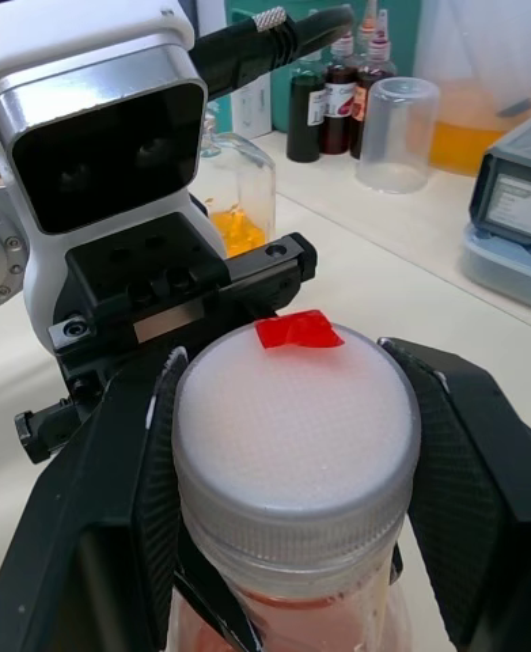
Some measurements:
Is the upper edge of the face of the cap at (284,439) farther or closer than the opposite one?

Farther

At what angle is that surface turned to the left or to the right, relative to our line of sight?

0°

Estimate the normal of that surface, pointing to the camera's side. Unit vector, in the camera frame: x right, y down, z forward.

[-0.03, -0.72, -0.70]

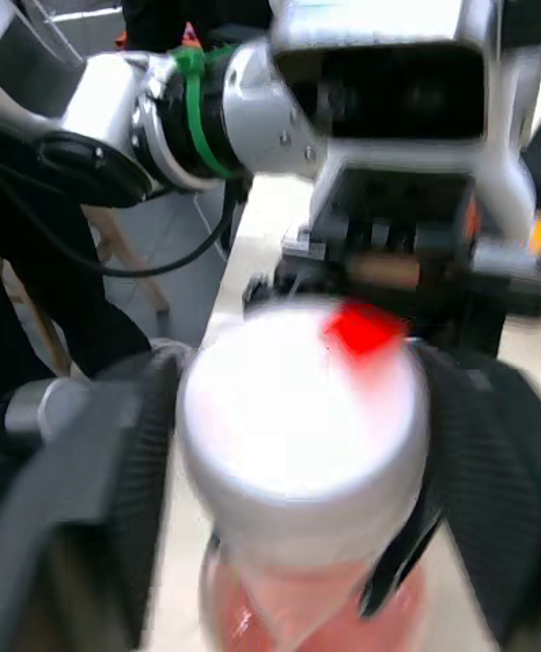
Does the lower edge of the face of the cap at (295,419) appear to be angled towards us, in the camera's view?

Yes

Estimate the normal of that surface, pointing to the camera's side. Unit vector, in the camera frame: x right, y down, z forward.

[-0.09, -0.63, -0.77]

